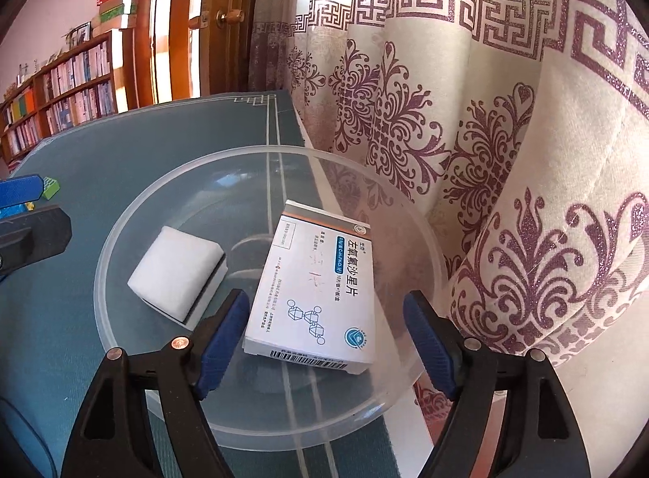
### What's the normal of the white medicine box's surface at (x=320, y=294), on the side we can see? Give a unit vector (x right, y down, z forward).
(0.27, -0.66, -0.70)

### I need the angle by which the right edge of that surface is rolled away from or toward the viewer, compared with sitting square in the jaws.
Away from the viewer by 15°

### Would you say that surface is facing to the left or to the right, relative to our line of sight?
To the right

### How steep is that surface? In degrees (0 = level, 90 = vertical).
9°

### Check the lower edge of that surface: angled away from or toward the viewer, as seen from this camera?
Toward the viewer

